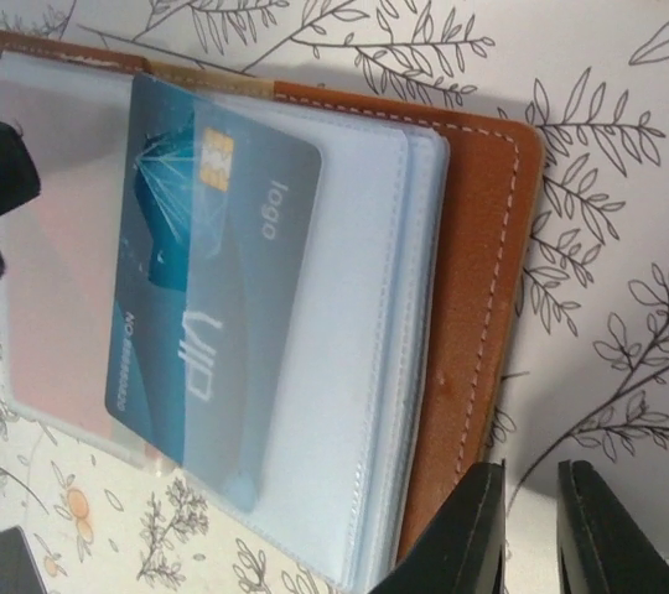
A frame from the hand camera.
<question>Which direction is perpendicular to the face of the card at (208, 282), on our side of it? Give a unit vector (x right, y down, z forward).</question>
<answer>x=-0.68, y=0.14, z=-0.72</answer>
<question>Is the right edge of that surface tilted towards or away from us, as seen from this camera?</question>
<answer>towards</answer>
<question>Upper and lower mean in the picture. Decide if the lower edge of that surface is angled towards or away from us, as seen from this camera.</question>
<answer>away</answer>
